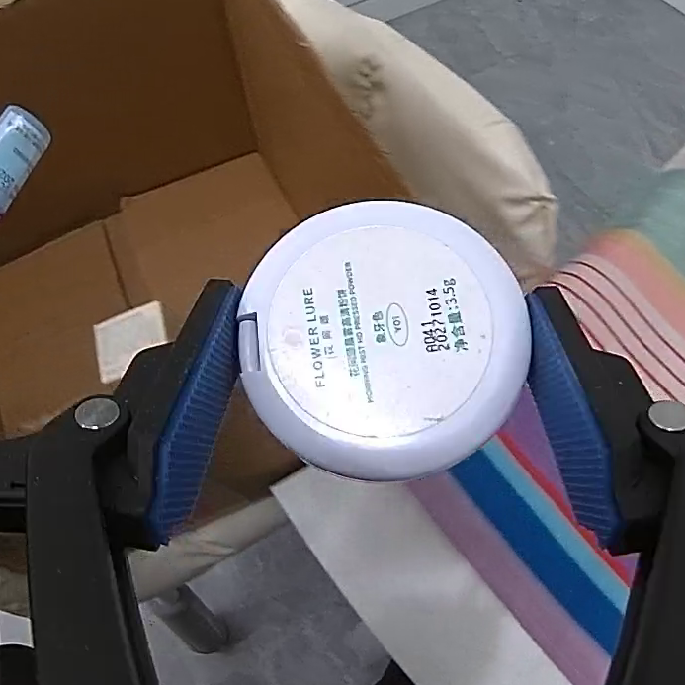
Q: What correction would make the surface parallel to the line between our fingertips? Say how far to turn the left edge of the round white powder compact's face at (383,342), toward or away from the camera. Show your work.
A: Normal (right, down, forward): (-0.05, -0.27, -0.96)
Line between the fingertips: (1.00, 0.01, -0.05)
Result: 0°
